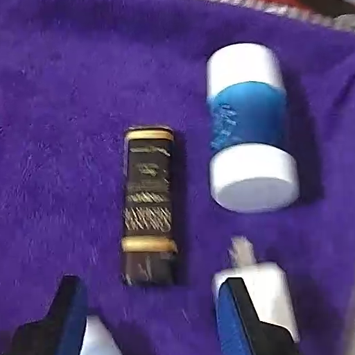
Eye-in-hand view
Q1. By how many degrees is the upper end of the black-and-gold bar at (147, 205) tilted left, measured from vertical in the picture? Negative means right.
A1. 0

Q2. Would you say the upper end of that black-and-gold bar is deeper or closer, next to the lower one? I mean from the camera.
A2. deeper

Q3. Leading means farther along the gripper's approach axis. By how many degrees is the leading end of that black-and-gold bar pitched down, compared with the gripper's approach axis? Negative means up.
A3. -47

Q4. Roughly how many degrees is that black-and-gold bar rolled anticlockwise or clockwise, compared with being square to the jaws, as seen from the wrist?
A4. 0 deg

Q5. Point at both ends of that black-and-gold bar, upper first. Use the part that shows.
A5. (148, 125) and (147, 286)

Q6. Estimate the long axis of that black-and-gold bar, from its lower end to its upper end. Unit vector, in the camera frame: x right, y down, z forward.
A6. [-0.03, -0.88, 0.47]

